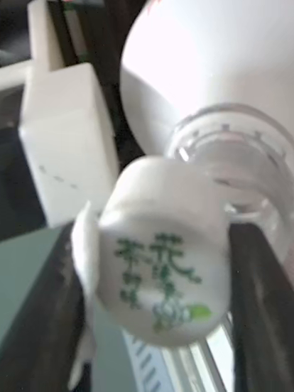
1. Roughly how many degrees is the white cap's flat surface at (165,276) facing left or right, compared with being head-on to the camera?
5° left
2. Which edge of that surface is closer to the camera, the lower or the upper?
upper
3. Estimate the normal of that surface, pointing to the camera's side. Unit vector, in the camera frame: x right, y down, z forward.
[-0.11, 0.46, -0.88]
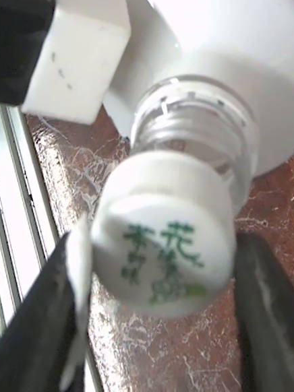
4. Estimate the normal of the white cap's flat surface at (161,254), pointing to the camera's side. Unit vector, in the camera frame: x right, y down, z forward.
[-0.17, 0.60, -0.78]
